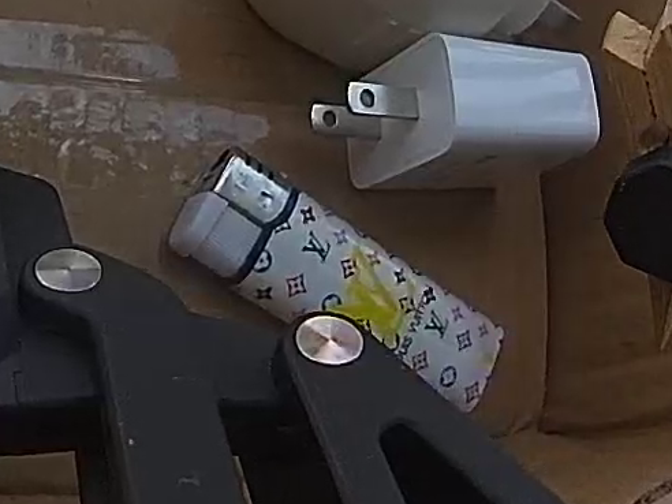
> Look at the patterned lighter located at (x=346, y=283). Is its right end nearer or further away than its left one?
Further away
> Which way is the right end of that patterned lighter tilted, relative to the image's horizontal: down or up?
Down
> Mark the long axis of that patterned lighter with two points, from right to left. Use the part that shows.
(x=503, y=365) and (x=188, y=196)
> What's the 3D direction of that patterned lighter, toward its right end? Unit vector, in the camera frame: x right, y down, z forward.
x=0.77, y=0.44, z=0.46
